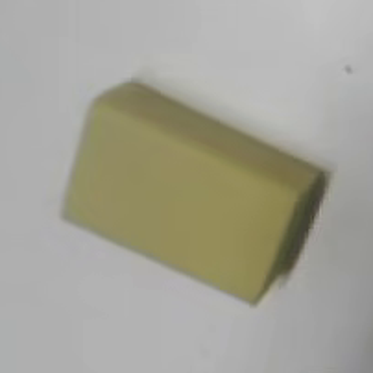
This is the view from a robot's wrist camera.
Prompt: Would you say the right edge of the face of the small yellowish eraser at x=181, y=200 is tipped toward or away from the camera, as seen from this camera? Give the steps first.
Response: Normal (right, down, forward): [-0.43, 0.31, -0.85]
Result: toward the camera

